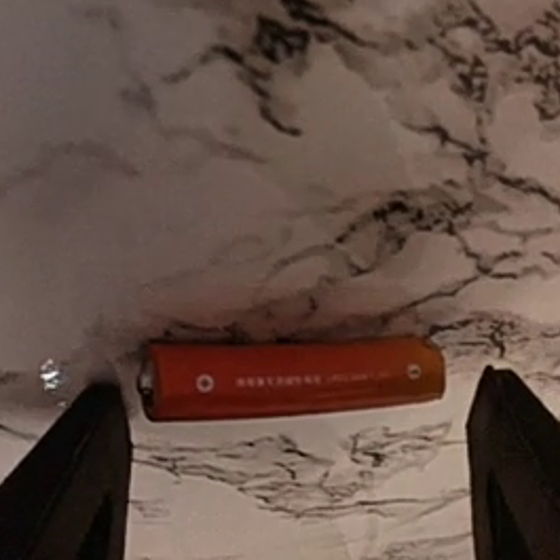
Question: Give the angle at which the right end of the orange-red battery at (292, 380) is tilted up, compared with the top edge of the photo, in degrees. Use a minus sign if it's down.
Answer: 3

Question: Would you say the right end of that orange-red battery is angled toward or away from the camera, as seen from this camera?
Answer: Away from the camera

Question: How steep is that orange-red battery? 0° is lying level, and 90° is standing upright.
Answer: 0 degrees

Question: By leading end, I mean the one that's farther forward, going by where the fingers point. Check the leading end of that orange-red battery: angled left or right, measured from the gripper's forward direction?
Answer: Right

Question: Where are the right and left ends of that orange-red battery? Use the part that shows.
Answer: (445, 369) and (140, 382)

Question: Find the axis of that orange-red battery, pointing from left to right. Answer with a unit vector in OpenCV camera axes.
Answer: (0.90, 0.02, 0.44)

